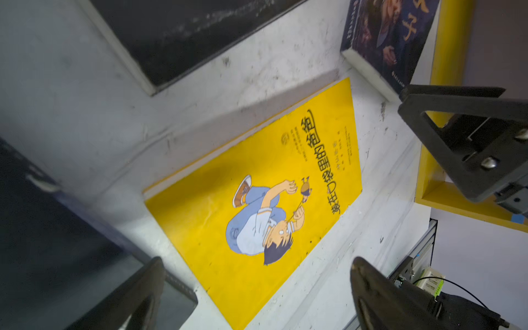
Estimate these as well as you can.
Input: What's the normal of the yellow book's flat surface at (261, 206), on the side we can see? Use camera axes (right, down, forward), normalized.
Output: x=0.62, y=0.20, z=-0.76
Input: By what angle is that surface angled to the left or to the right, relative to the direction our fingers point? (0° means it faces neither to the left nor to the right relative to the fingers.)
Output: 37° right.
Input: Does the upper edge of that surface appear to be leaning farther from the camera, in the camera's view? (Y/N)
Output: N
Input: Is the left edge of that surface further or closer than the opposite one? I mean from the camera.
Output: Closer.
